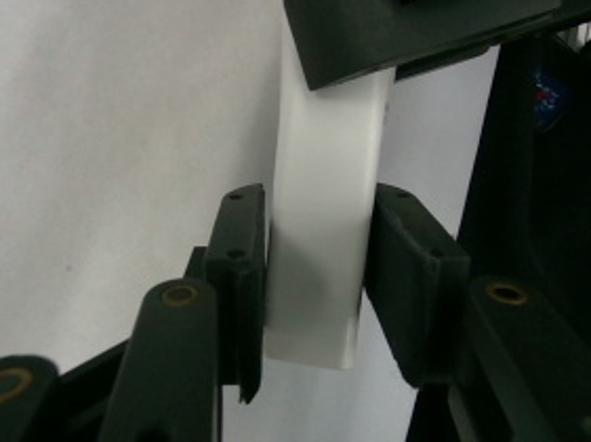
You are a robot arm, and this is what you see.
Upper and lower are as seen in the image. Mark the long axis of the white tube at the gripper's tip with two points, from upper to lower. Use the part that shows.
[350, 28] and [300, 362]
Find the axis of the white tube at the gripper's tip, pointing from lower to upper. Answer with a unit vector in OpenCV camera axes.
x=0.13, y=-0.94, z=-0.31
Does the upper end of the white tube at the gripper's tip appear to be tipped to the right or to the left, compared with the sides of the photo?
To the right.
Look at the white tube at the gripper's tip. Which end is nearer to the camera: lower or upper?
The upper end.
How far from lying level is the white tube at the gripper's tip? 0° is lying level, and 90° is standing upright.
17 degrees.
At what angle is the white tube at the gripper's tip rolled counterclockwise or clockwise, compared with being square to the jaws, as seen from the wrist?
Clockwise by 7 degrees.
